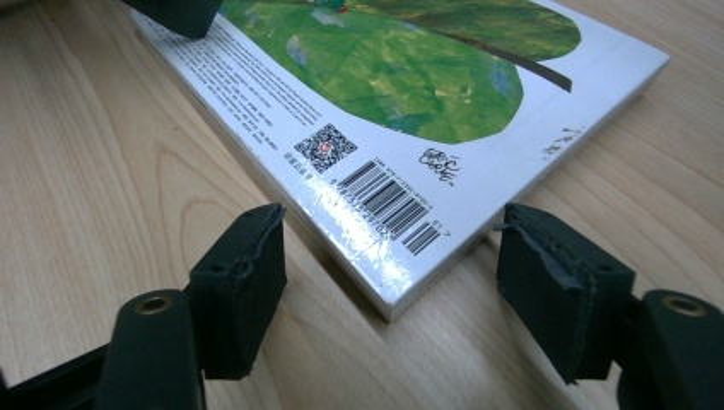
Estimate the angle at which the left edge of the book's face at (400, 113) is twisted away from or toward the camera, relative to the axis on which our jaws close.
6° away
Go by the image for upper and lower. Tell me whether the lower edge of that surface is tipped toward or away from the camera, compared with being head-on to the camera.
Toward
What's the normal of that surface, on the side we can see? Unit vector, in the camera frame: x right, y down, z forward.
[-0.09, -0.49, -0.87]
